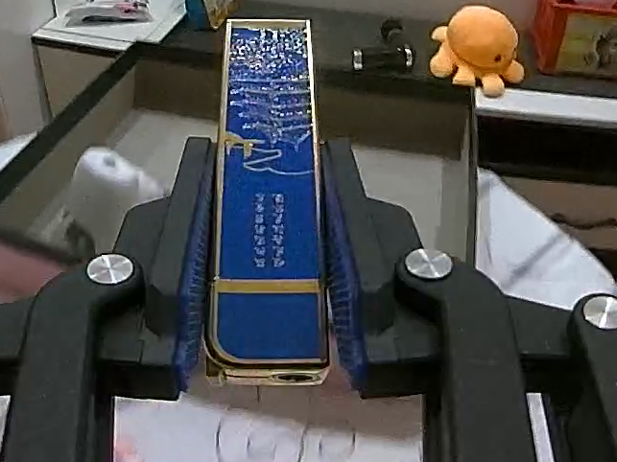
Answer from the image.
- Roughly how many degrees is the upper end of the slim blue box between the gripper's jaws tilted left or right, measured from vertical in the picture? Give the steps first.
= Ends: upper (272, 19); lower (264, 383)
Result: 1° right.
